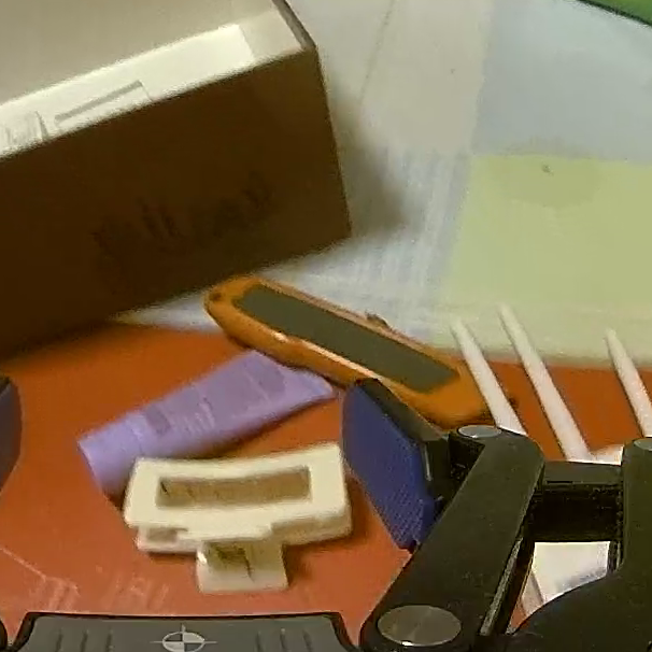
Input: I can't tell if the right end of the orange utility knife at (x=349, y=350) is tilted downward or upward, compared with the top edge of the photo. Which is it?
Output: down
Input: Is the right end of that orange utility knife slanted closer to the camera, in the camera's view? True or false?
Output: true
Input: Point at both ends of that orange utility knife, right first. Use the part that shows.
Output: (x=490, y=405) and (x=207, y=294)
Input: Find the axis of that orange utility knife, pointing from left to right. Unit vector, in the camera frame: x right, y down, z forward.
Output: x=0.88, y=0.34, z=-0.34
